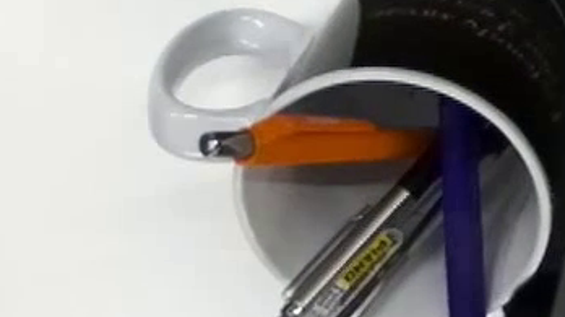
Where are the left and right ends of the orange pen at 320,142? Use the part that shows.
200,141 and 432,143

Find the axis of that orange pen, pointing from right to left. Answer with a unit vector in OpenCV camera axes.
(-0.72, 0.00, -0.70)

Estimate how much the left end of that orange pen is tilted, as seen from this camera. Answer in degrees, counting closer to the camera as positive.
46

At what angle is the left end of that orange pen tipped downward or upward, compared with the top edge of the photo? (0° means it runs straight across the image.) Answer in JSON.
{"direction": "up", "degrees": 1}

